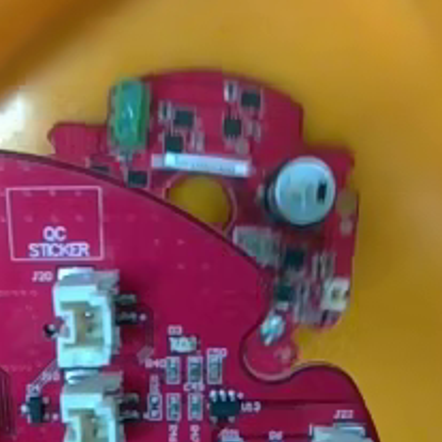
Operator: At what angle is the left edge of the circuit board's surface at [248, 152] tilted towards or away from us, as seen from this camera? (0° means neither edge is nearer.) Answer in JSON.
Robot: {"direction": "towards", "degrees": 7}
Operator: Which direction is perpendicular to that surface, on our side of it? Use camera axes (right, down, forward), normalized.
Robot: [0.09, -0.06, -0.99]
